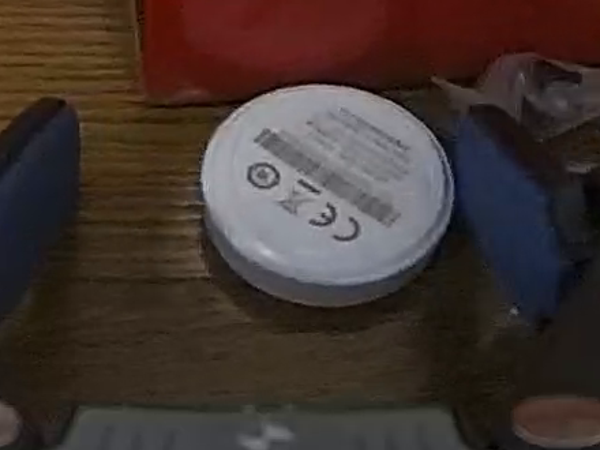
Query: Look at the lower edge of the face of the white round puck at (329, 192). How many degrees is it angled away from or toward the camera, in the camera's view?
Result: 32 degrees toward
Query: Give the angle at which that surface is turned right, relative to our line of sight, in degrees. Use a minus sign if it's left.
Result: 8
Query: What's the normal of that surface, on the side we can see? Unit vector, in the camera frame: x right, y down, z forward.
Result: [0.09, -0.49, -0.86]
